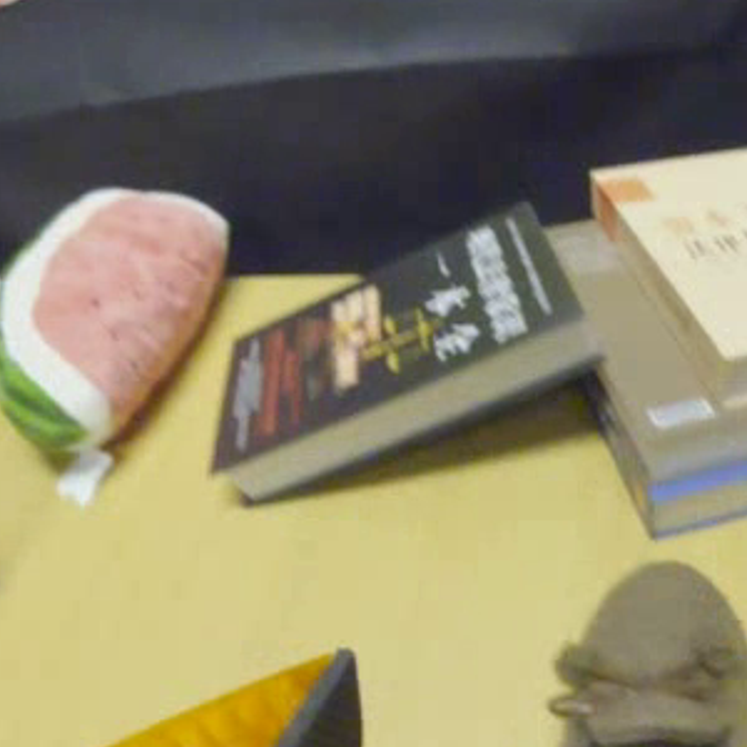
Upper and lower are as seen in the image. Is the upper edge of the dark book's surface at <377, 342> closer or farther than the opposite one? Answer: Farther.
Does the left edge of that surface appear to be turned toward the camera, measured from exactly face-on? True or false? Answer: False.
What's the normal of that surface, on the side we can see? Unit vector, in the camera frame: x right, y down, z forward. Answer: x=-0.51, y=-0.63, z=-0.58
